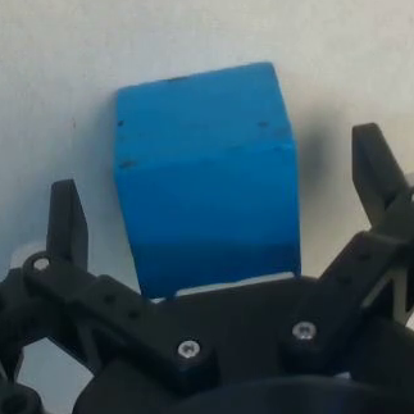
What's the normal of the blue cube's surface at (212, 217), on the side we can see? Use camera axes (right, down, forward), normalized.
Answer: [0.06, 0.55, -0.84]
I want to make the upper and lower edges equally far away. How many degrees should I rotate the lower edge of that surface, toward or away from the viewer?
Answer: turn it toward the viewer by 34°
